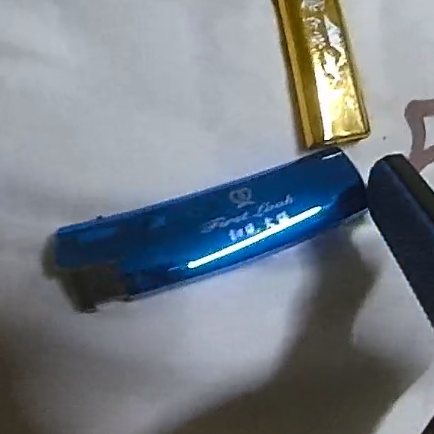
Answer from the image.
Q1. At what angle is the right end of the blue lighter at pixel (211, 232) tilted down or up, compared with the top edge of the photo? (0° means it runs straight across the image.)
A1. 19 degrees up

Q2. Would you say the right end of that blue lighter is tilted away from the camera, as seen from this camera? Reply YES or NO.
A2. YES

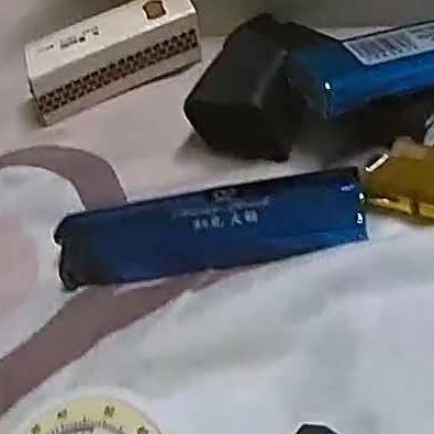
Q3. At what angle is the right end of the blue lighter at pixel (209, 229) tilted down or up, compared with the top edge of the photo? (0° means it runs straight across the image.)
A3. 10 degrees up

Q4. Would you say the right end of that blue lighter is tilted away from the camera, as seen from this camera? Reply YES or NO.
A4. NO

